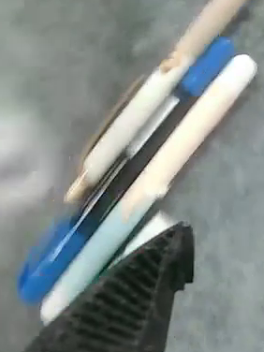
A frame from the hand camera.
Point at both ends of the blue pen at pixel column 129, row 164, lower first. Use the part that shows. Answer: column 19, row 299 and column 229, row 41
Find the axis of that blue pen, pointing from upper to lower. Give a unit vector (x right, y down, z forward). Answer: x=-0.61, y=0.77, z=0.18
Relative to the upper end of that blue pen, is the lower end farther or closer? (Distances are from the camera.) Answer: farther
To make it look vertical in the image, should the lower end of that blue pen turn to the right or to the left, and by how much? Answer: turn it 39 deg to the right
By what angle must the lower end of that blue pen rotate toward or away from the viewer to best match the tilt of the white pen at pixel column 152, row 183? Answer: turn it 2 deg away from the viewer
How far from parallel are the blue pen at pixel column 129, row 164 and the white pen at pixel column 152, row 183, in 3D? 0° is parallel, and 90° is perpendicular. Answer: 2 deg
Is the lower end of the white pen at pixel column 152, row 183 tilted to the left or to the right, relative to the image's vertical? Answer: to the left
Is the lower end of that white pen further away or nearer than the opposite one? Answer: further away
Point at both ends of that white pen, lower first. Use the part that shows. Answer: column 43, row 320 and column 250, row 57
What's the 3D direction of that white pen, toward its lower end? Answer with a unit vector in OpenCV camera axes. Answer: x=-0.59, y=0.78, z=0.22
